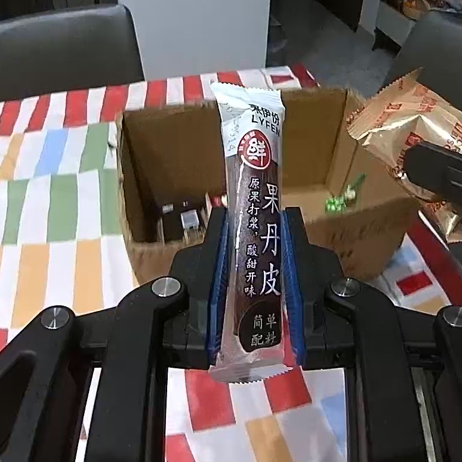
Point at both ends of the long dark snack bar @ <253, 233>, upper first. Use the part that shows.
<251, 83> and <255, 381>
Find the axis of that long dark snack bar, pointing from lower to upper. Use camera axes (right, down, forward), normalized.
(0.00, -0.99, 0.11)
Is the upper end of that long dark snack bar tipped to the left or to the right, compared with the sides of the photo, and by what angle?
1° to the left
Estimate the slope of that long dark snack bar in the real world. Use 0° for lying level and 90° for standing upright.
29°
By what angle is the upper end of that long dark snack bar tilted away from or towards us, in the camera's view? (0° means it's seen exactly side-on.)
7° away from us
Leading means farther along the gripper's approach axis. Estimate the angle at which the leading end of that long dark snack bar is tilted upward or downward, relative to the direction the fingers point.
52° upward
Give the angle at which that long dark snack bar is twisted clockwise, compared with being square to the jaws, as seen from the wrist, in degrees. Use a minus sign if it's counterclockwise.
-1
